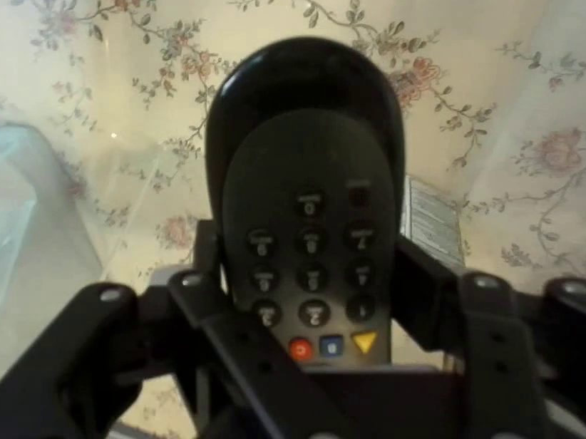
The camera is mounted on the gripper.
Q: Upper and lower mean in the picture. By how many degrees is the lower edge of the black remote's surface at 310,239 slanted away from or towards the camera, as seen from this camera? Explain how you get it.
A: Normal (right, down, forward): [0.07, 0.31, -0.95]
Result: 20 degrees away
